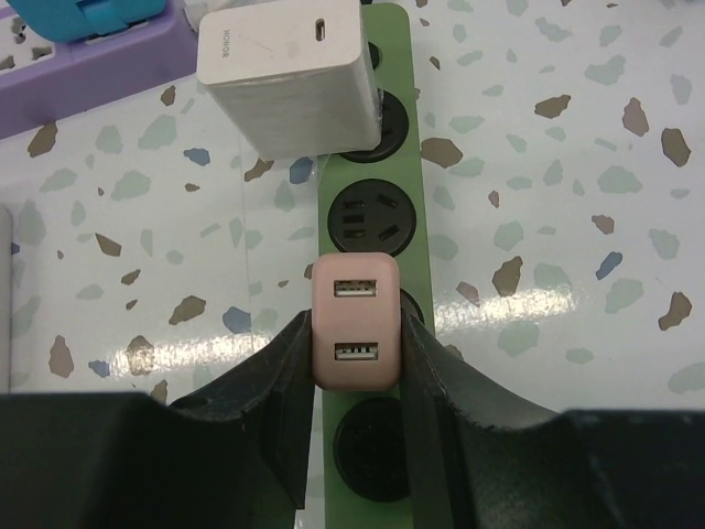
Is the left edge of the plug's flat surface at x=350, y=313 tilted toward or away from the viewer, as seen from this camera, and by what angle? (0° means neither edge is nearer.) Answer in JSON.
{"direction": "away", "degrees": 3}
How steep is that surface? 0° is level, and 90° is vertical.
4 degrees
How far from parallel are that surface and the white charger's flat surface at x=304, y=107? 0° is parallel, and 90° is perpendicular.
86 degrees
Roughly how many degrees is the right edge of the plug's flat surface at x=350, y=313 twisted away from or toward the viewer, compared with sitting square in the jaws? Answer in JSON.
{"direction": "toward", "degrees": 2}
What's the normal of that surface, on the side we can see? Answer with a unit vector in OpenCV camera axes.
x=-0.05, y=-0.20, z=-0.98
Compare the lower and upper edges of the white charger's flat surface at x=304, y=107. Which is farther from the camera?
lower
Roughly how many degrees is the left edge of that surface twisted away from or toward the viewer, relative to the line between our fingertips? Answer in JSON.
{"direction": "toward", "degrees": 4}
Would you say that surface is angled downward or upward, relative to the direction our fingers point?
down
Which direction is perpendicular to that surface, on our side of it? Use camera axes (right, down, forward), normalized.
x=0.06, y=0.96, z=-0.27
